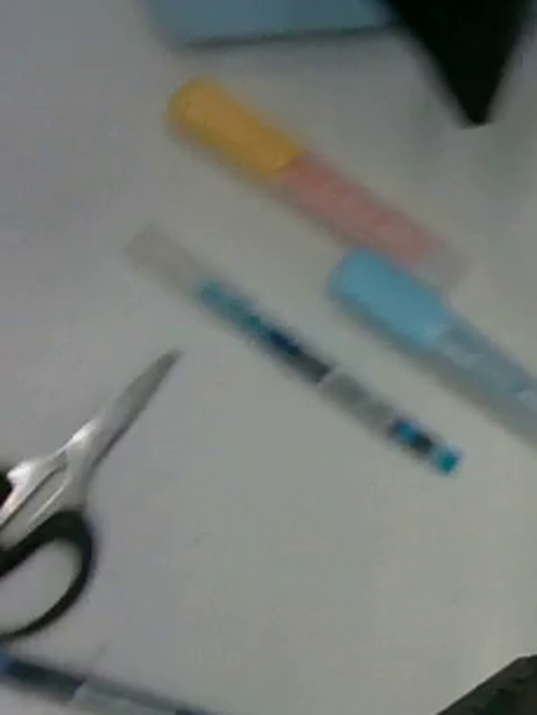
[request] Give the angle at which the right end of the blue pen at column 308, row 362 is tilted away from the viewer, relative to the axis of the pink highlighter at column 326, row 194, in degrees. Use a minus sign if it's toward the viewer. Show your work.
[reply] Ends: right column 453, row 471; left column 136, row 235
Axis, left to right (right, down, forward): [0.77, 0.61, -0.18]
Other ends: right column 457, row 277; left column 173, row 95
Other axis, left to right: [0.86, 0.50, -0.09]
Result: -5
